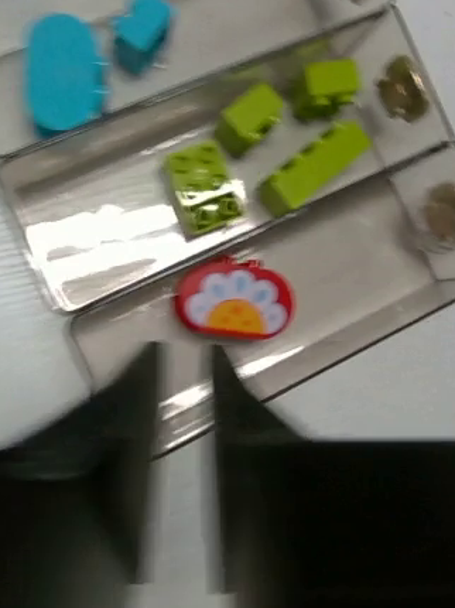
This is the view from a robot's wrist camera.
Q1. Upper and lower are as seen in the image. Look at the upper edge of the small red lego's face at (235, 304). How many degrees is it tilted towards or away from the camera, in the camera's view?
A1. 2° away

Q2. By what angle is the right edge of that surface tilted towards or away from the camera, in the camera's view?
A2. 14° away

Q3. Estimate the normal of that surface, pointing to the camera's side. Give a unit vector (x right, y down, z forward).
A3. [0.23, -0.04, -0.97]

